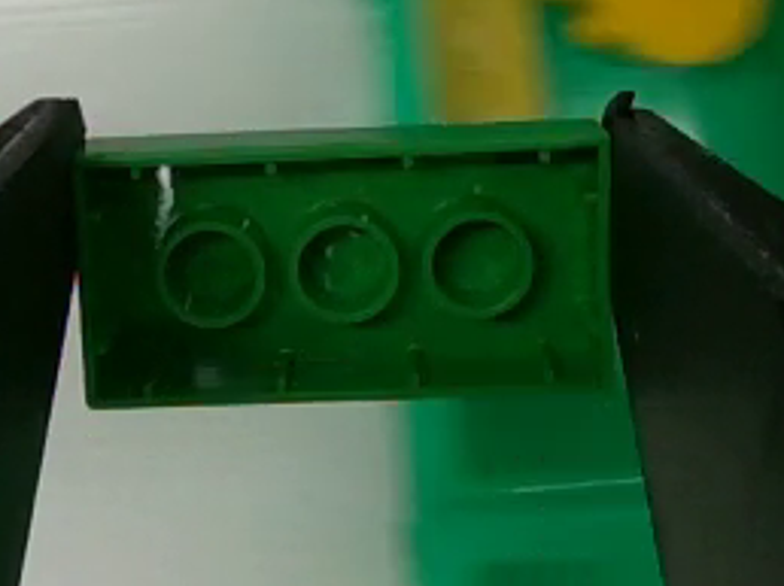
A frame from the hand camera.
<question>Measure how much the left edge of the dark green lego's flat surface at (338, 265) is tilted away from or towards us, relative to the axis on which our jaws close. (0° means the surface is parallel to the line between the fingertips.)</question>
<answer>0 degrees</answer>
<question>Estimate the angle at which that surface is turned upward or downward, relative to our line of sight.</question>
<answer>downward by 14 degrees</answer>
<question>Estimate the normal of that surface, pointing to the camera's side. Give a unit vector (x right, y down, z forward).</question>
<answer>x=0.03, y=0.27, z=-0.96</answer>
